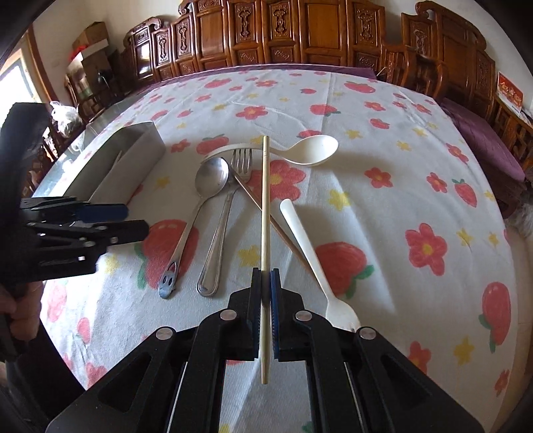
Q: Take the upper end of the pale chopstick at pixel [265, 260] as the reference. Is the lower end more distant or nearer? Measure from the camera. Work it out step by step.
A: Ends: lower [265, 384]; upper [266, 136]
Axis, upper to lower (right, down, forward): x=0.00, y=0.89, z=-0.46
Result: nearer
